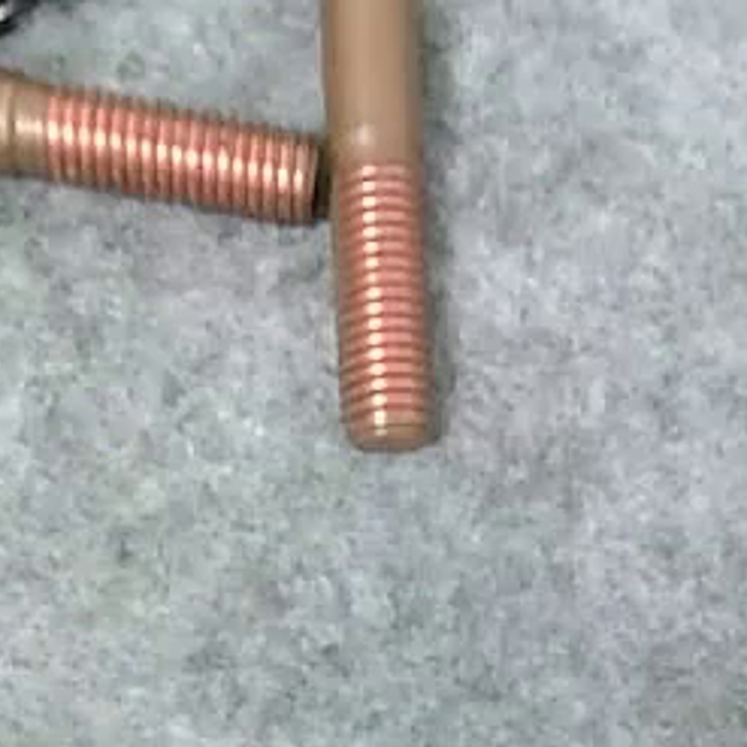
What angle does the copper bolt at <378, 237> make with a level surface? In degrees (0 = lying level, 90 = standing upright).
4 deg
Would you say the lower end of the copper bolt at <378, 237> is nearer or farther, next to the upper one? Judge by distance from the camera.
Nearer
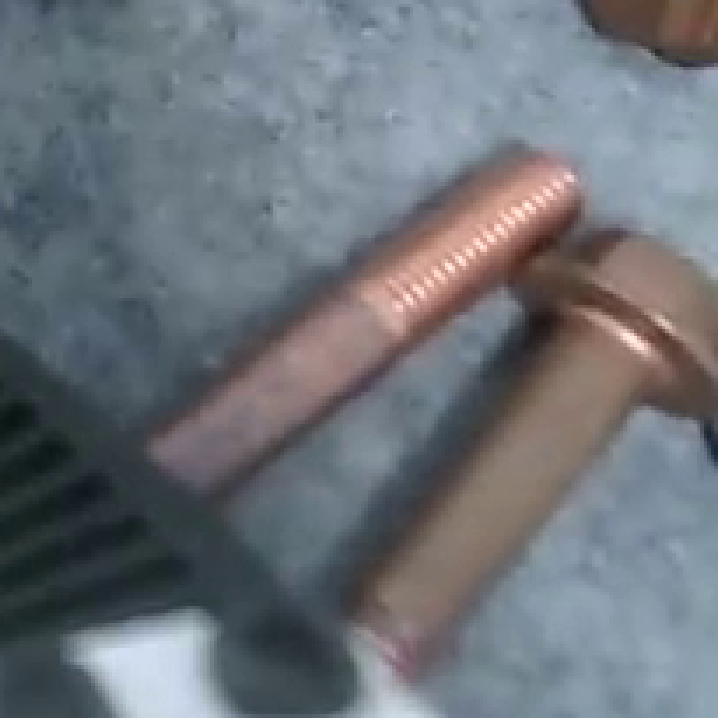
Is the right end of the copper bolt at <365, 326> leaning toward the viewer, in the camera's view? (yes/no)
No
